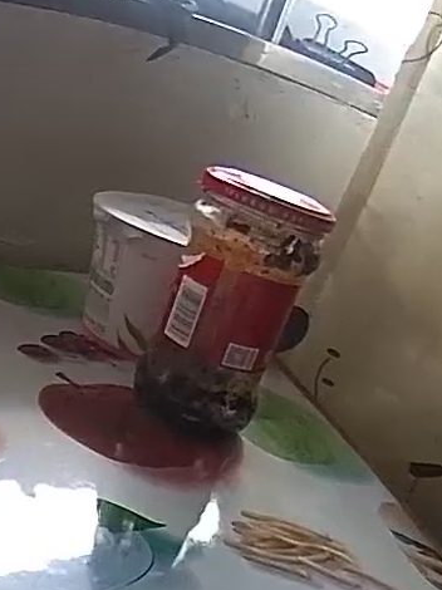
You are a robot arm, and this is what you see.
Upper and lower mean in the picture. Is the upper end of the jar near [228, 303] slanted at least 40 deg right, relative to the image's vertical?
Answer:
nope
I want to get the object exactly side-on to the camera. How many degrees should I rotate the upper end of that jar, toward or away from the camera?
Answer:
turn it 16 deg away from the camera
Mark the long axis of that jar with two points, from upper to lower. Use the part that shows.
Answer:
[271, 181] and [183, 427]
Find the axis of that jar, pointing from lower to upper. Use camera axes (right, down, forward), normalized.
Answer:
(0.33, -0.91, -0.25)
